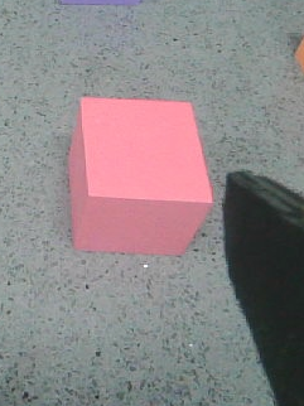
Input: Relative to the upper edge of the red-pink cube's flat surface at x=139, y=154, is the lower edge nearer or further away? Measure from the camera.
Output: nearer
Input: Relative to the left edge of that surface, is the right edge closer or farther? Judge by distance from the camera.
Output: farther
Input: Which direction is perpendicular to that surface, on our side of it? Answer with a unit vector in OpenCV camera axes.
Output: (0.22, -0.48, -0.85)
